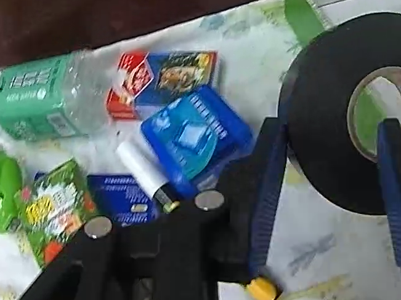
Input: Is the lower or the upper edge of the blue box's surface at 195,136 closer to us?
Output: the lower edge
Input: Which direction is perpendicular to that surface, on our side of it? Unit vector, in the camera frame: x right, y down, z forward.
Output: (-0.22, -0.45, -0.86)
